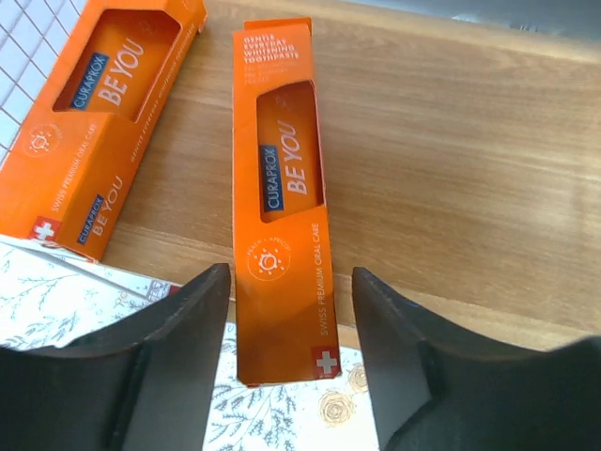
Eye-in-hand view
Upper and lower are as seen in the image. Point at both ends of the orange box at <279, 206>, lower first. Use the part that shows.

<288, 383> and <270, 18>

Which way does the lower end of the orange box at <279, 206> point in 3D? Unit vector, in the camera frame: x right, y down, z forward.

[0.06, 0.92, -0.39]

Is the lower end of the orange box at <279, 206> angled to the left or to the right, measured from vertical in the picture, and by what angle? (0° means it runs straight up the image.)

3 degrees to the right.

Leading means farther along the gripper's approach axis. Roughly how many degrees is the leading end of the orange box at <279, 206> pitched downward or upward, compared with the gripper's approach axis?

17 degrees upward.

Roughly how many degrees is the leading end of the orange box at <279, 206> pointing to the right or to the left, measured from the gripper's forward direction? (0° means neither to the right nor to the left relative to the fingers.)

4 degrees to the left.

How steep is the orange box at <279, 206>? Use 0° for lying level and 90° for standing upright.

3 degrees.

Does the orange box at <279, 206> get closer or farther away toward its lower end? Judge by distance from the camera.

Closer.

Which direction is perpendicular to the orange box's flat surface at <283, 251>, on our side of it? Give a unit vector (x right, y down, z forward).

[-0.03, -0.35, -0.93]

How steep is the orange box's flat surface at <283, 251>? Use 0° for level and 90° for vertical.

2 degrees.

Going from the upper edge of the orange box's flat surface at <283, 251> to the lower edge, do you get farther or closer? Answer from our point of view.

Closer.

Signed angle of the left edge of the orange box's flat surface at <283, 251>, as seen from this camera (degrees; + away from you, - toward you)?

4

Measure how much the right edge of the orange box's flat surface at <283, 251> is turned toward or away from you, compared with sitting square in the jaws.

2 degrees toward me.

